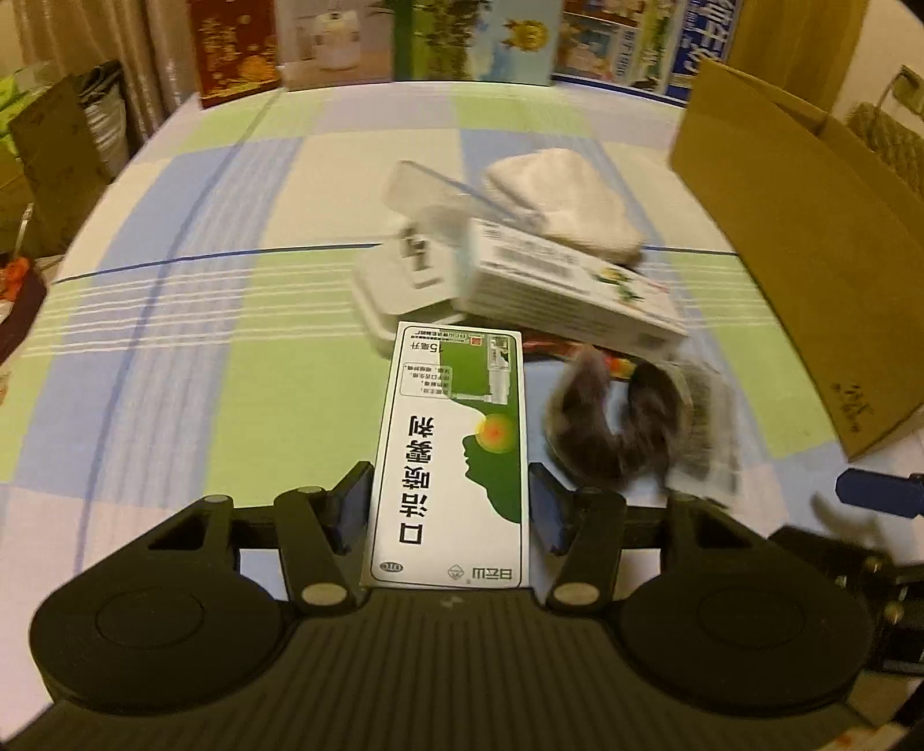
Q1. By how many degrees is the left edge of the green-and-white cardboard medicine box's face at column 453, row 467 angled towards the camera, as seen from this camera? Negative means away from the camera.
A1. 3

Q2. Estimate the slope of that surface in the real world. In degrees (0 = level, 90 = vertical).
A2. 1 degree.

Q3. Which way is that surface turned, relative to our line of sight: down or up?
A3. Up.

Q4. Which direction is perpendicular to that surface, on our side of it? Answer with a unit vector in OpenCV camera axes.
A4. x=0.07, y=-0.55, z=-0.83

